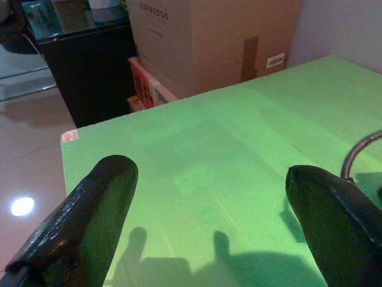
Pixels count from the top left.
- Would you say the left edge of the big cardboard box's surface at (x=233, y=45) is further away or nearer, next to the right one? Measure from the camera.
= nearer
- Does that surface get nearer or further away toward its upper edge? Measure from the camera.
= nearer
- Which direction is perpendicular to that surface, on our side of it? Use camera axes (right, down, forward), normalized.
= (0.53, 0.55, -0.65)
